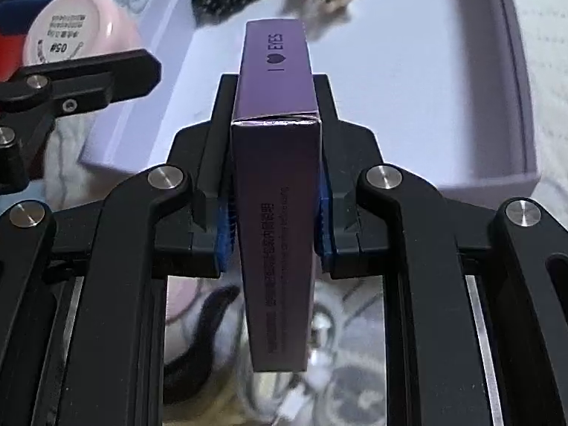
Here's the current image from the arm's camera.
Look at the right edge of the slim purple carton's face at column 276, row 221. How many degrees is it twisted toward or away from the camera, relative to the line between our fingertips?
1° toward the camera.
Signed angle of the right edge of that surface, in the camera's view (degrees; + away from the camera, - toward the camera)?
-1
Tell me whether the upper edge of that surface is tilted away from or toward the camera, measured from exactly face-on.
Toward the camera.
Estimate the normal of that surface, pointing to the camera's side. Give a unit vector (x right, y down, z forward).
(0.00, 0.71, -0.70)
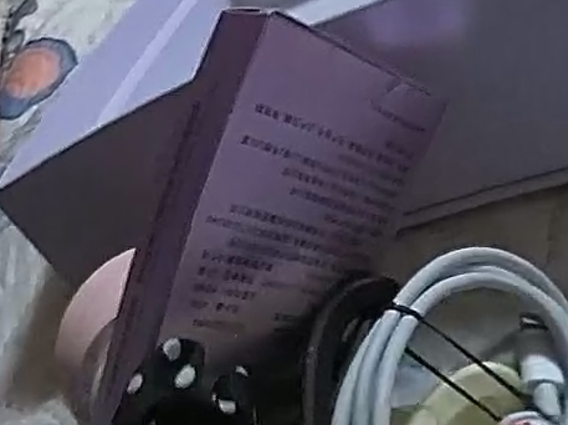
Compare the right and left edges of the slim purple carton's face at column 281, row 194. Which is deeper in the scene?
The right edge.
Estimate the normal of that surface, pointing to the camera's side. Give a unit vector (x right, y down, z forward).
(0.64, 0.29, -0.71)
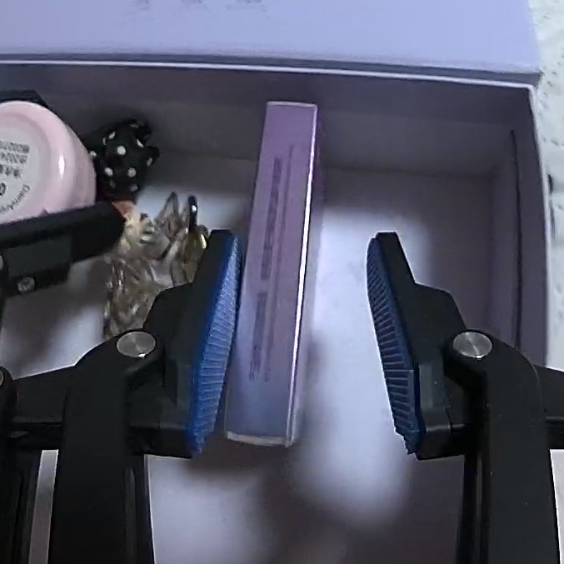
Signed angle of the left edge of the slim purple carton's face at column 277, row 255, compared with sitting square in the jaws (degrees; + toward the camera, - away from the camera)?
-2
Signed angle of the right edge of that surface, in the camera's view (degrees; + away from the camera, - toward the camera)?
-5
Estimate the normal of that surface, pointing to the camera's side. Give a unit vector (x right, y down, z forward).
(-0.07, -0.24, -0.97)
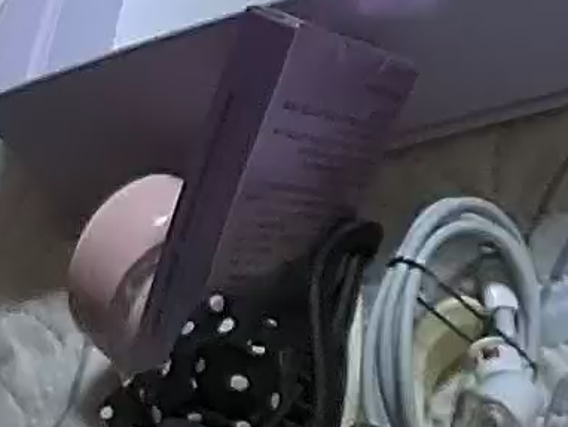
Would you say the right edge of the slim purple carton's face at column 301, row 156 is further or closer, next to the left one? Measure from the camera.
Further.
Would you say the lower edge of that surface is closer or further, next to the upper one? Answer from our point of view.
Further.
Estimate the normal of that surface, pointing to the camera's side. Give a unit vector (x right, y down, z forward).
(0.75, 0.42, -0.51)
